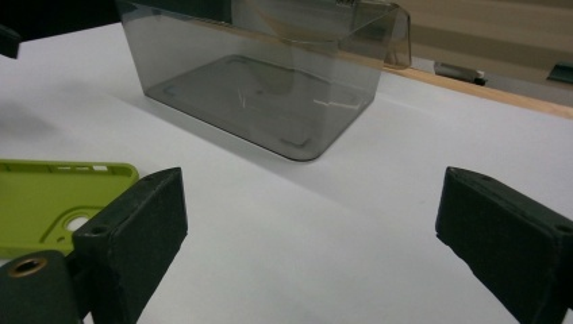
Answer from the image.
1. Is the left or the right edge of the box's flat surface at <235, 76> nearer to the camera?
Right
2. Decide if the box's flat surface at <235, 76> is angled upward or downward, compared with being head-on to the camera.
Down
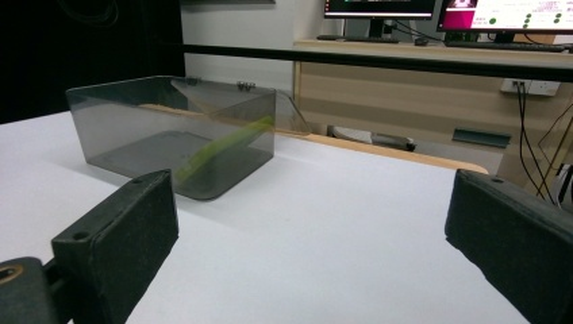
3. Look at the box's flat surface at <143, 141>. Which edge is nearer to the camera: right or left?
Right
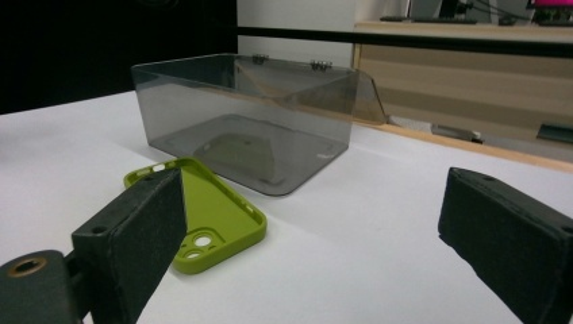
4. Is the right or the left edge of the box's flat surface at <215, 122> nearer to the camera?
Right
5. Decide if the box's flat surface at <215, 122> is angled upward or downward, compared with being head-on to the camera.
Down
